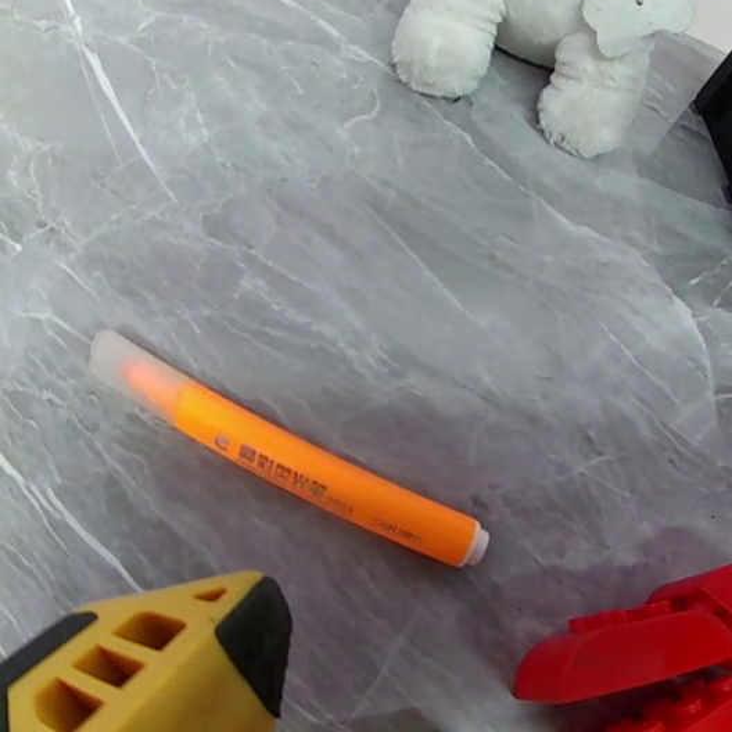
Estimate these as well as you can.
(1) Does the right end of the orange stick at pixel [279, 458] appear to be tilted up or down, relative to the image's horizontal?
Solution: down
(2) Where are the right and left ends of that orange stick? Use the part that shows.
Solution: [485, 551] and [91, 344]
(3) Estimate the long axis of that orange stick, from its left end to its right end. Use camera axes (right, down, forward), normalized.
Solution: (0.90, 0.43, -0.05)
